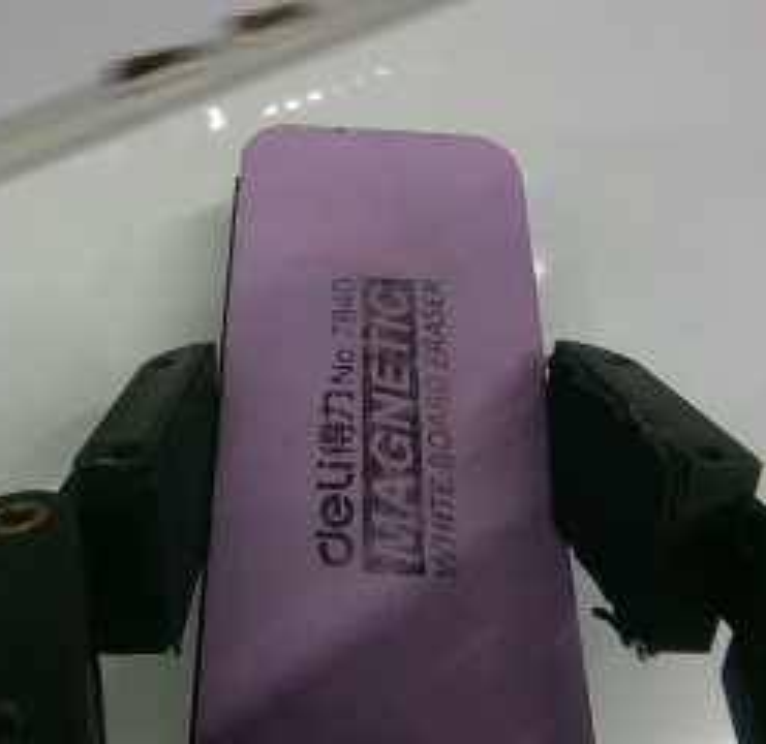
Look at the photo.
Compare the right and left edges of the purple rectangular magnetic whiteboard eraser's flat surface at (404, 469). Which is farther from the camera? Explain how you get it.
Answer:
Normal (right, down, forward): (0.14, -0.41, -0.90)
Result: right
